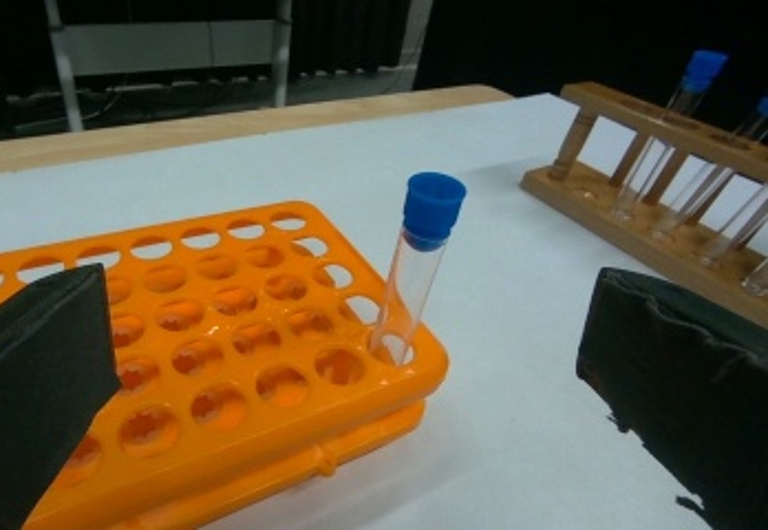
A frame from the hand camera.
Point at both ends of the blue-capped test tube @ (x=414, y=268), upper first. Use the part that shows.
(x=444, y=174) and (x=385, y=360)
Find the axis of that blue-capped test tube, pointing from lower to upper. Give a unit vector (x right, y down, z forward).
(0.19, -0.75, -0.63)
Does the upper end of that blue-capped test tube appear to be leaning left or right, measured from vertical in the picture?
right
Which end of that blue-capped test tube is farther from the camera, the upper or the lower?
the lower end
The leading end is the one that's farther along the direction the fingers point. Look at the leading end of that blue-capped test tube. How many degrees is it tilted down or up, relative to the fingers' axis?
down by 66°
